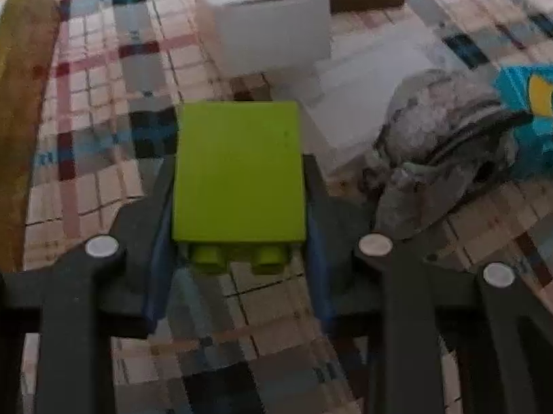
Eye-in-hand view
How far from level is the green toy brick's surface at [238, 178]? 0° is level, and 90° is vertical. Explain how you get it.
Normal (right, down, forward): x=0.06, y=-0.22, z=-0.97
Up: x=0.05, y=-0.43, z=-0.90
Result: 13 degrees
